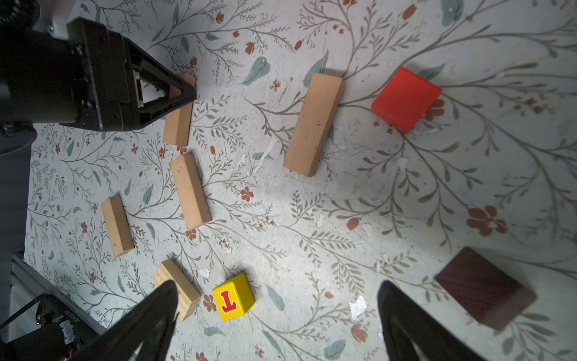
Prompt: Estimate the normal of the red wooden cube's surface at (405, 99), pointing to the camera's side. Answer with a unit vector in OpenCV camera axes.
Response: x=-0.41, y=0.03, z=-0.91

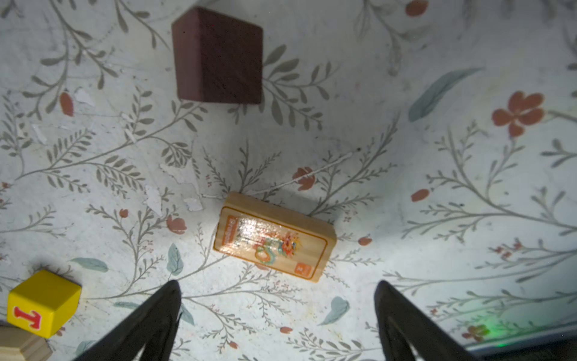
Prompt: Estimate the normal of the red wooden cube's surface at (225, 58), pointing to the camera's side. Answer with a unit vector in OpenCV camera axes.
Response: x=0.67, y=0.30, z=-0.67

